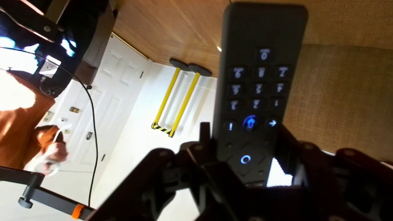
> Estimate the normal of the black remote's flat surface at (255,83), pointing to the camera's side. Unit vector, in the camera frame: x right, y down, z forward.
[0.17, 0.39, -0.90]
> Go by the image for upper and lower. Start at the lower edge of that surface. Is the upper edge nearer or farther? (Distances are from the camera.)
Nearer.
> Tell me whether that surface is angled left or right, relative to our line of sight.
Right.
